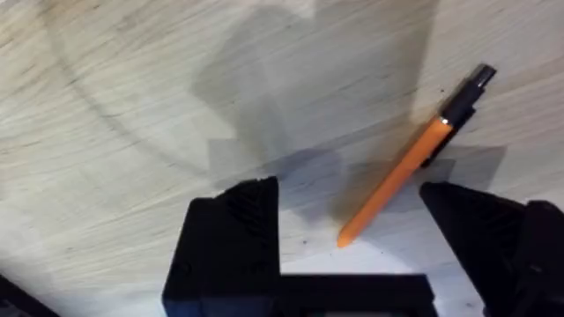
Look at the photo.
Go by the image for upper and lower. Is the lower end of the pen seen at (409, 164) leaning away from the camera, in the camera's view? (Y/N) Y
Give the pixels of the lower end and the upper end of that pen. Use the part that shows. (337, 245) and (495, 69)
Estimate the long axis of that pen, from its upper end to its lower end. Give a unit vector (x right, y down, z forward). [-0.45, 0.74, 0.50]
